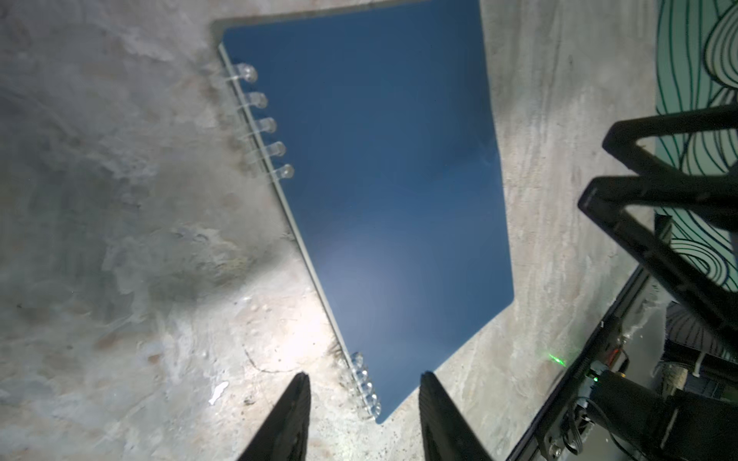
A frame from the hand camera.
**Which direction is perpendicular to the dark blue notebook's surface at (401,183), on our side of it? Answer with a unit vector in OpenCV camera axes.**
x=0.49, y=0.15, z=-0.86

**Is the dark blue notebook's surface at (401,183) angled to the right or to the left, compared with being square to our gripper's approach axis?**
right

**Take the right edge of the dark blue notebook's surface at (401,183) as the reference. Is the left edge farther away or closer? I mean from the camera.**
closer

